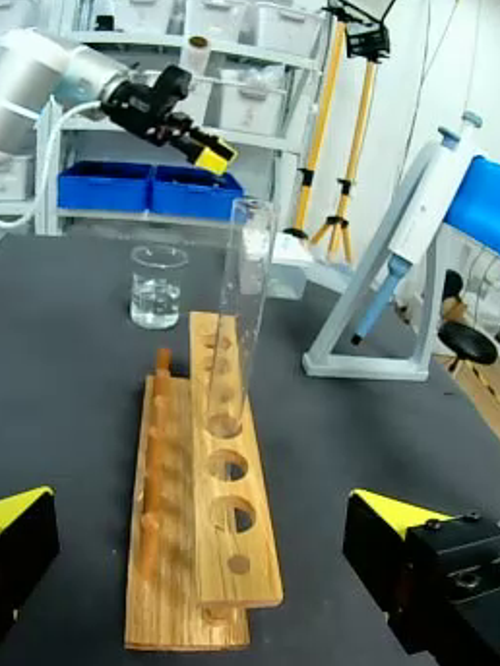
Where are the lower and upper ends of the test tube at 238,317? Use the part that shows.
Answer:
217,436 and 258,198
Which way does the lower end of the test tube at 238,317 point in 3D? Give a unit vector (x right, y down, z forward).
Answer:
[-0.17, 0.86, 0.48]
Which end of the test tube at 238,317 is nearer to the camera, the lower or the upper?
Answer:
upper
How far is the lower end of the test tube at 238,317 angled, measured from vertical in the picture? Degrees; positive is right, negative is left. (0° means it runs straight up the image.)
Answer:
-10
